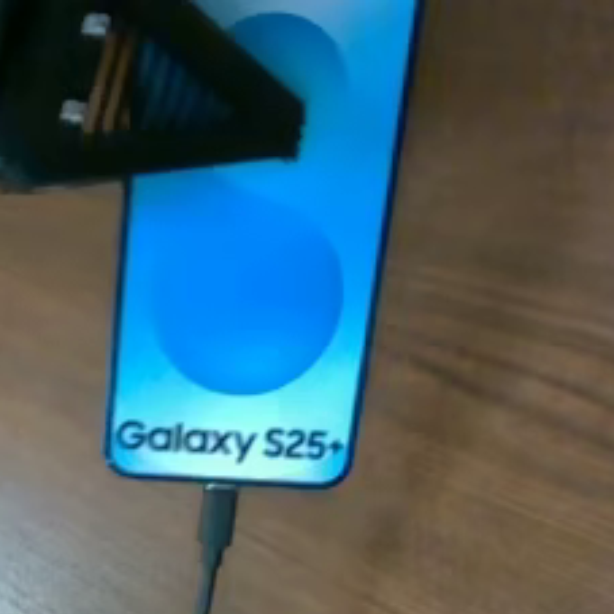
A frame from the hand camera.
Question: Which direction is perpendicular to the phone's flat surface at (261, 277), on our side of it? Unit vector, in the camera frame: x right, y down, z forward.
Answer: [0.14, -0.05, -0.99]

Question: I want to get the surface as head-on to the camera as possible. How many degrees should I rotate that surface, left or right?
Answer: turn it 5 degrees left

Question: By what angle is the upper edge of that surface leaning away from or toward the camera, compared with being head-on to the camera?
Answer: 5 degrees away

